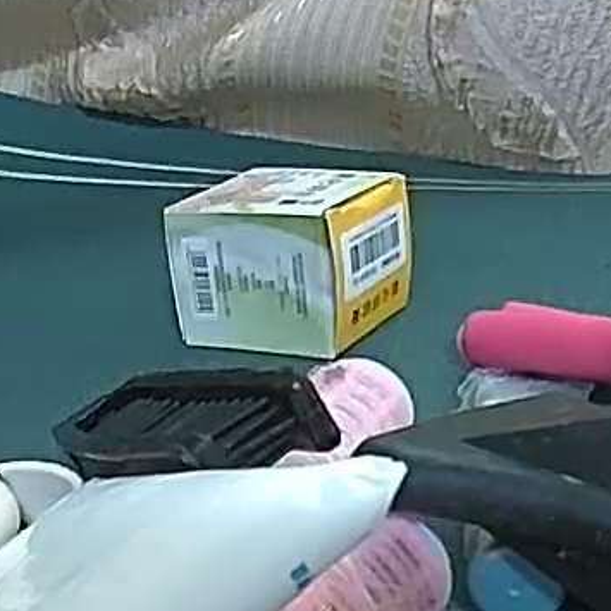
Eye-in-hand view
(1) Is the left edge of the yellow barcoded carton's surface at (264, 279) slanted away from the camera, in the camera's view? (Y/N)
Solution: Y
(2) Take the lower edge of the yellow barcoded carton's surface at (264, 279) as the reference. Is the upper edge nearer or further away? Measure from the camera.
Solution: nearer
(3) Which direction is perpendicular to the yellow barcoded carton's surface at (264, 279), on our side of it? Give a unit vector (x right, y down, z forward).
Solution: x=-0.49, y=0.33, z=-0.81
